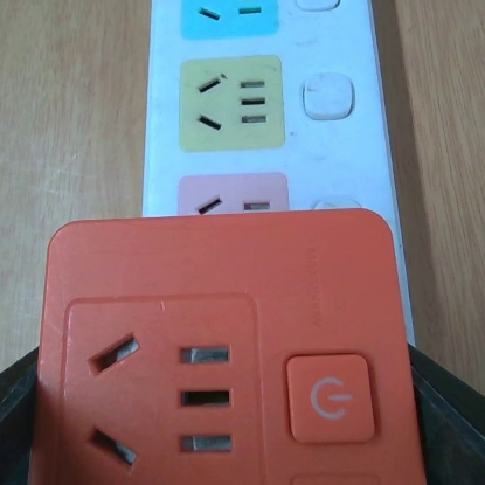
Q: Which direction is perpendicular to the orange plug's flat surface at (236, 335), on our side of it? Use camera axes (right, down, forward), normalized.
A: (-0.02, -0.22, -0.97)
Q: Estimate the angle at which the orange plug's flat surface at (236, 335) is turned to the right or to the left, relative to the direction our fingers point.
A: 4 degrees left
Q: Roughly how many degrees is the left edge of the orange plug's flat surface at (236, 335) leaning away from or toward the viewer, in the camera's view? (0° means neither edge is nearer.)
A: 2 degrees away
